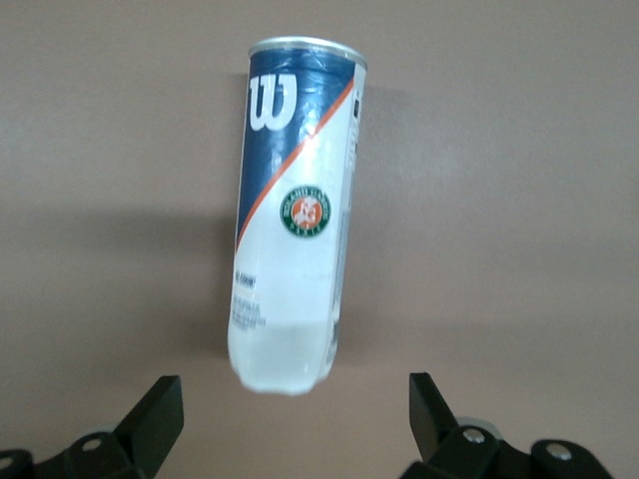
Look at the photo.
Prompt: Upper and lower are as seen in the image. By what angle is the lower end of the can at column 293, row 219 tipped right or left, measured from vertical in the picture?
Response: Left by 6 deg

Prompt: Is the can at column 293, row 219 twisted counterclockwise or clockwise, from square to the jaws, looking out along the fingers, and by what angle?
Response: Clockwise by 8 deg

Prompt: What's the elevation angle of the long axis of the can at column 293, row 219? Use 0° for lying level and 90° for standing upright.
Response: 3 deg

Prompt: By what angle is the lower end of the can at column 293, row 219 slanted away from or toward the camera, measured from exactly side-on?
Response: Away from the camera by 10 deg

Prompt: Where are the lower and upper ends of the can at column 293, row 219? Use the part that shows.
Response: column 273, row 392 and column 313, row 38

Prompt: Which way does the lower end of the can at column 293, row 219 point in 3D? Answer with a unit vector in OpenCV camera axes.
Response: (-0.12, 0.98, 0.18)

